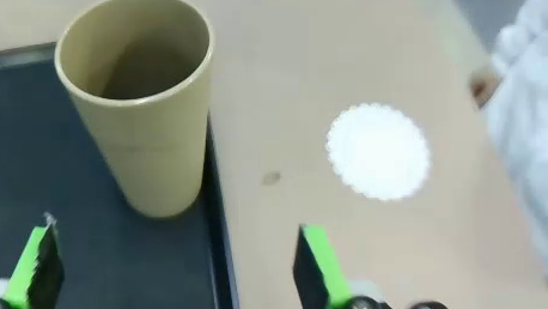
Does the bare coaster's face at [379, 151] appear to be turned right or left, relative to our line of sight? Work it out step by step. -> Normal (right, down, forward): [0.11, -0.52, -0.85]
Result: Right
